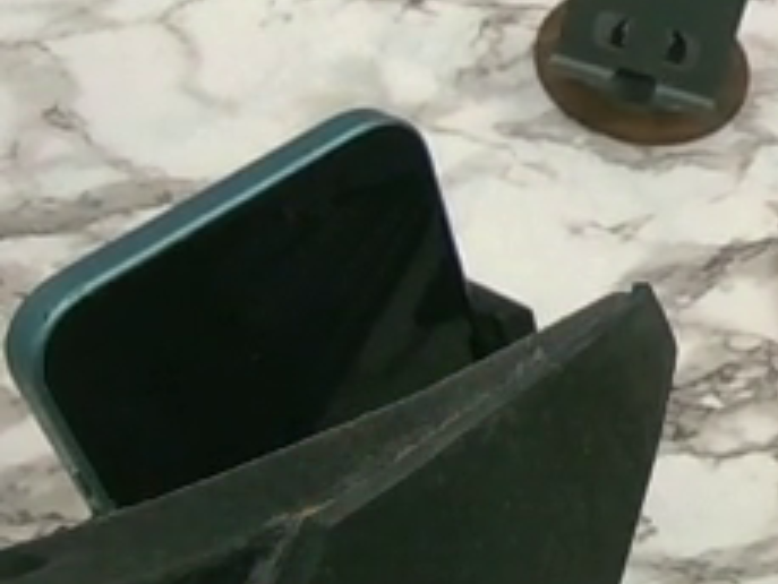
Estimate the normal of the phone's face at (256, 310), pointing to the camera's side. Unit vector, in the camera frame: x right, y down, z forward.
[0.66, 0.35, -0.67]

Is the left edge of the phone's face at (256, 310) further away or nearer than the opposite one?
nearer

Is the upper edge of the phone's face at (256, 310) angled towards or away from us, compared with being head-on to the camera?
towards us

